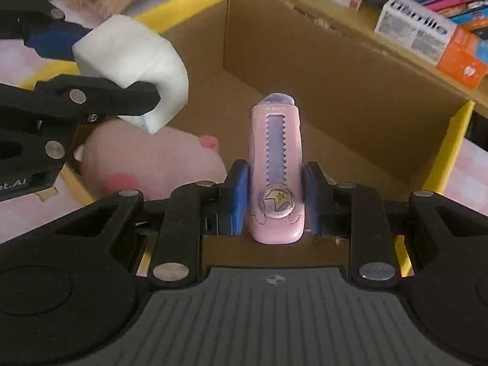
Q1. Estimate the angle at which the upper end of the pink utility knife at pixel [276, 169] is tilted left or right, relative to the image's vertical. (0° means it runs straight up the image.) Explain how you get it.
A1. Ends: upper [278, 93]; lower [275, 245]
Result: right by 1 deg

